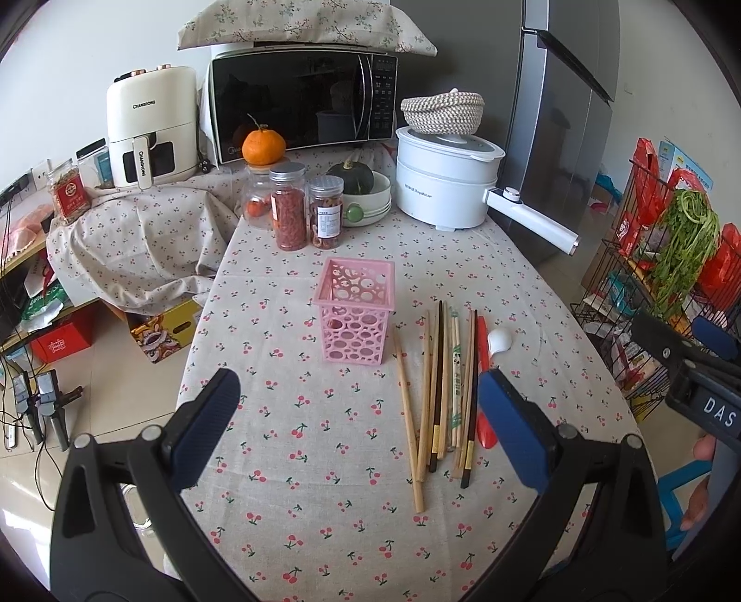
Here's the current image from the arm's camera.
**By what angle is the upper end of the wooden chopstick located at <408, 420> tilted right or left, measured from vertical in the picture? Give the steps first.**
Ends: upper <394, 326>; lower <419, 512>
Result: 8 degrees left

